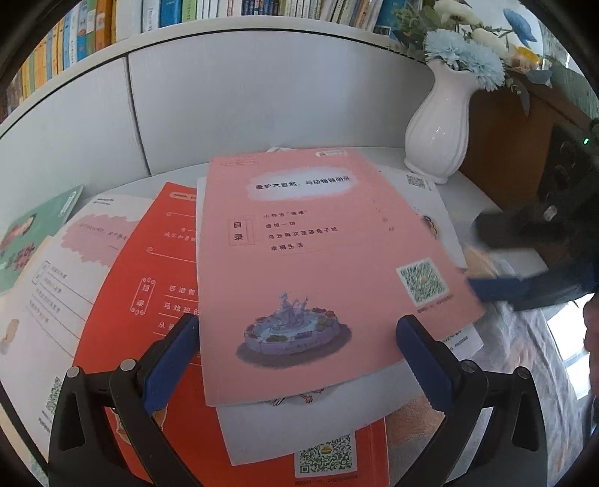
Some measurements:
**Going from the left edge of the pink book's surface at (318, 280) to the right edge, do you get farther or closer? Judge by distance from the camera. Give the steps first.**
Normal (right, down, forward): (0.08, -0.66, -0.75)
Result: farther

